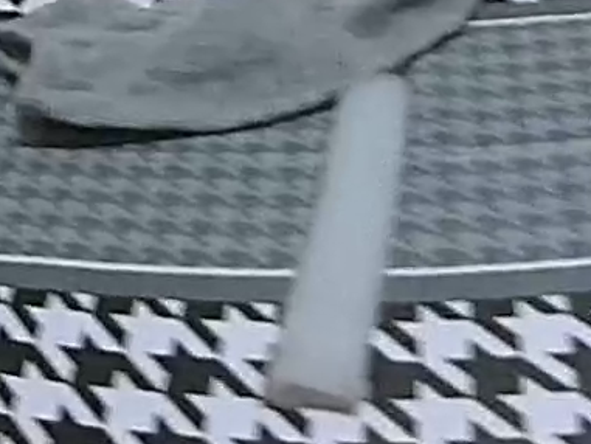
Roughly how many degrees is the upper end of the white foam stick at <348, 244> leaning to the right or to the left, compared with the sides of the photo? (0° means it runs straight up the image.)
11° right

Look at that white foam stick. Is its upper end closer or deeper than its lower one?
deeper

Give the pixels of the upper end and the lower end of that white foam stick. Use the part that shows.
<378, 72> and <313, 412>

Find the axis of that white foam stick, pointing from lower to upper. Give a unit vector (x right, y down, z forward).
x=0.18, y=-0.79, z=0.59

